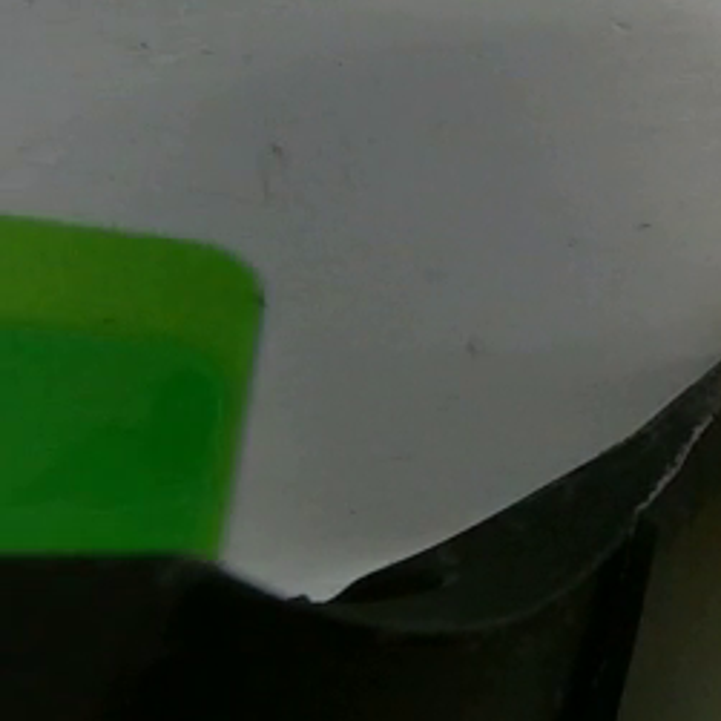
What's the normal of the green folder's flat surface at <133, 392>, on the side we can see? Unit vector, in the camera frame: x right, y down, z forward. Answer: (-0.02, 0.50, -0.86)
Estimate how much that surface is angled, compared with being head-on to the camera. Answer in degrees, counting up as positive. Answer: -32
